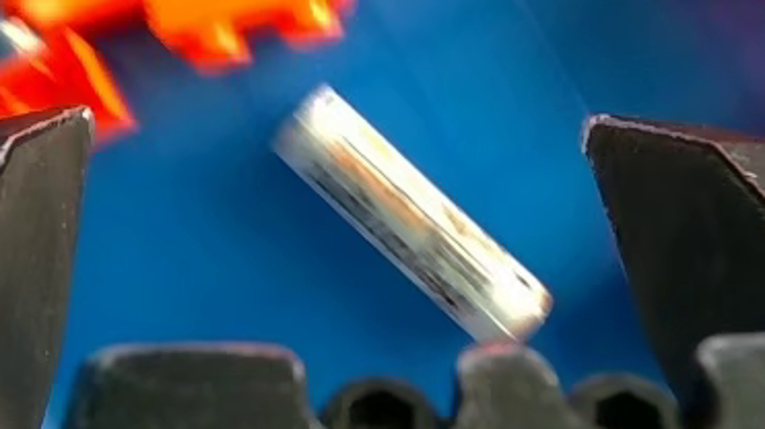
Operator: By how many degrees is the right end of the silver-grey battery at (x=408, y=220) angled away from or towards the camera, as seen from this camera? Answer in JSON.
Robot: {"direction": "away", "degrees": 7}
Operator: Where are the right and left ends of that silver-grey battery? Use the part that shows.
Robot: (x=530, y=335) and (x=295, y=112)
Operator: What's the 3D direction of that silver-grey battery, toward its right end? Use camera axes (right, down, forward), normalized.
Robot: (0.72, 0.69, 0.09)
